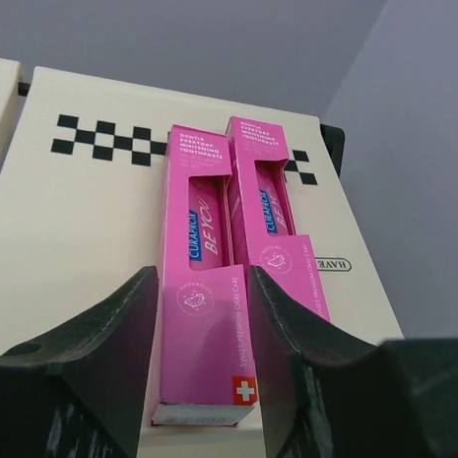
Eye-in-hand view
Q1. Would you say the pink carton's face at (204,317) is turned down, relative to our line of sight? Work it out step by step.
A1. Normal (right, down, forward): (0.27, -0.62, -0.73)
Result: no

